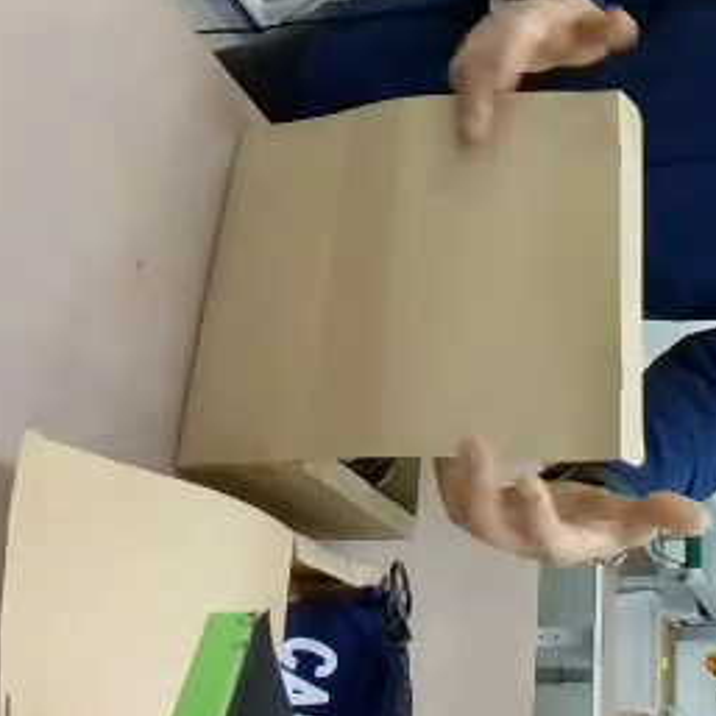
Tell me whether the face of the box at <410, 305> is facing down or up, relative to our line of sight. Up.
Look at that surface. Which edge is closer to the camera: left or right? The right edge.
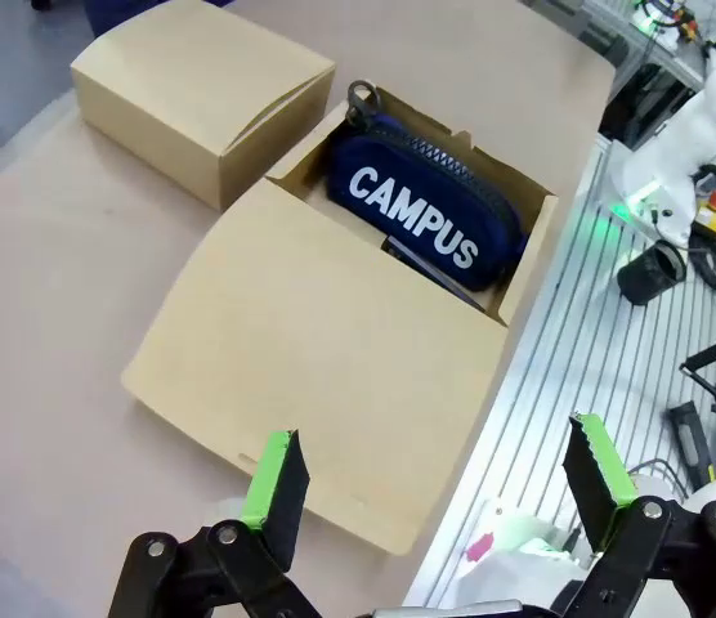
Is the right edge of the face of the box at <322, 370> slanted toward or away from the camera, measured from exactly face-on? Away from the camera.
